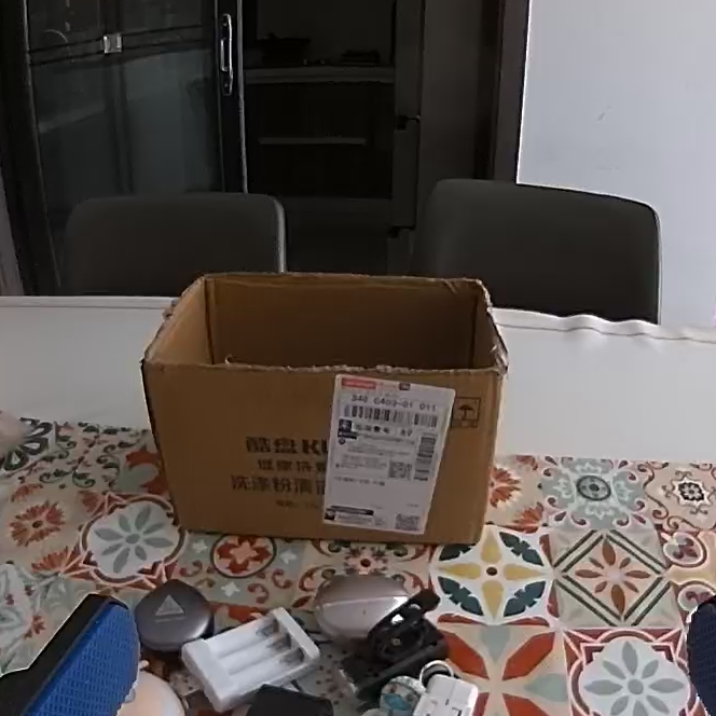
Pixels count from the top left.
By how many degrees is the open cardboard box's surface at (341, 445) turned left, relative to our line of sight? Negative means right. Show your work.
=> Normal (right, down, forward): [-0.03, 0.49, -0.87]
Result: 4
